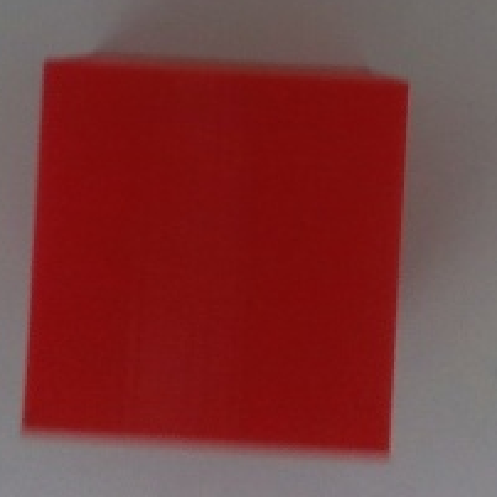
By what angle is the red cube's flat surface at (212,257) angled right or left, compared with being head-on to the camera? 2° right
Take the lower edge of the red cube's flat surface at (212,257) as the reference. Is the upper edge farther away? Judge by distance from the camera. No
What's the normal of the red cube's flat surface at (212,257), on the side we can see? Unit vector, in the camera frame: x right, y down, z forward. x=0.06, y=0.22, z=-0.97
